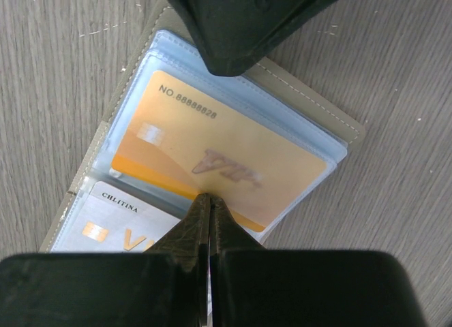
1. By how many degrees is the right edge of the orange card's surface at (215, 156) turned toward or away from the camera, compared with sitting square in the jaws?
2 degrees away from the camera
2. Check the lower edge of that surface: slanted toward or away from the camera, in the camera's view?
away from the camera
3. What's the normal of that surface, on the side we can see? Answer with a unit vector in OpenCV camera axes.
x=0.07, y=0.49, z=-0.87
